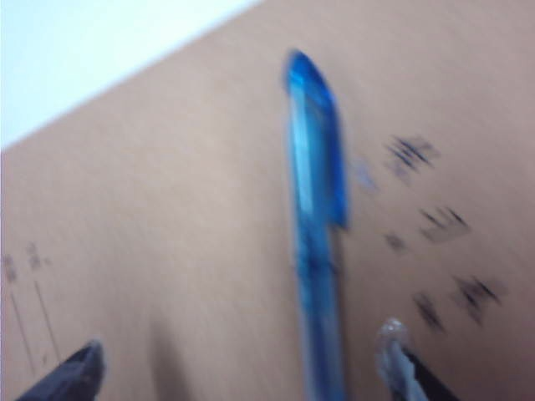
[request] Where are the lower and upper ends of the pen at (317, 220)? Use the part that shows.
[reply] (321, 400) and (313, 49)
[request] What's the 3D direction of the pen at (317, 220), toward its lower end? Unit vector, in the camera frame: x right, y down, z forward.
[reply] (0.02, 1.00, -0.05)
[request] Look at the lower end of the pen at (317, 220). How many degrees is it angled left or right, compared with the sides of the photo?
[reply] 1° right
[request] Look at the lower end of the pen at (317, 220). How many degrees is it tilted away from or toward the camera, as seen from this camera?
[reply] 0°
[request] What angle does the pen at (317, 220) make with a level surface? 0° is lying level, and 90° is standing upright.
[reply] 3°
